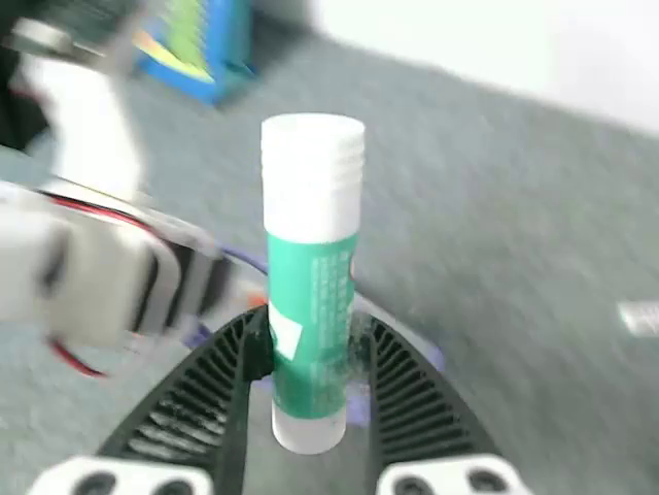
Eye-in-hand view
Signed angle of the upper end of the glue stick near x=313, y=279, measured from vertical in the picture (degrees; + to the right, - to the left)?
1
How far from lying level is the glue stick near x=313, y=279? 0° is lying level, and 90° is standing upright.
54 degrees.
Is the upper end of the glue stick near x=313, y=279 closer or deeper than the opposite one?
Closer.
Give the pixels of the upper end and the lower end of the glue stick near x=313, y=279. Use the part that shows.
x=317, y=113 and x=309, y=454
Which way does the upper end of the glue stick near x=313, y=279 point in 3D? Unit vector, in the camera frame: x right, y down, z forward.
(0.03, -0.91, -0.41)
